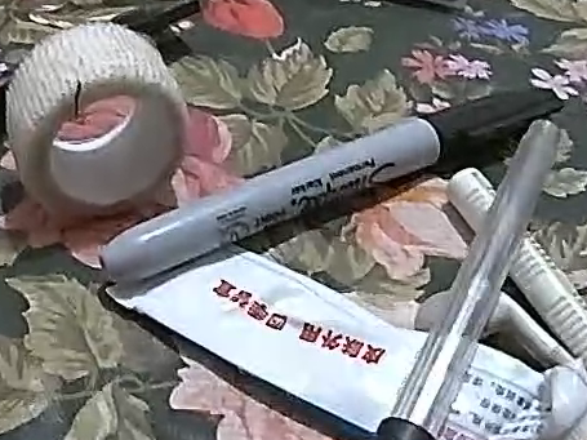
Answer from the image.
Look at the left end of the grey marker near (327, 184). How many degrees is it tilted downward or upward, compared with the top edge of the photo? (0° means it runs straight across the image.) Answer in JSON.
{"direction": "down", "degrees": 21}

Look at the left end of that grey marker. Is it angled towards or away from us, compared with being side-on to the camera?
towards

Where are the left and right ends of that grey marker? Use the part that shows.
(102, 278) and (557, 102)

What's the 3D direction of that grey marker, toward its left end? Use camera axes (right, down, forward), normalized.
x=-0.83, y=0.34, z=-0.43

